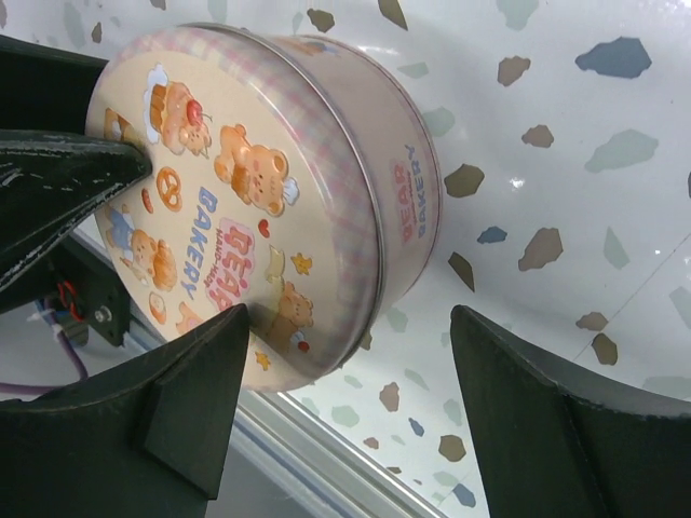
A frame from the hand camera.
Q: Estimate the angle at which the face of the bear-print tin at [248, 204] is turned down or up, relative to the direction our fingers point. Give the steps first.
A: Normal (right, down, forward): [-0.52, 0.35, -0.78]
Fingers: [0.01, -0.76, 0.65]
Result: Up by 25 degrees
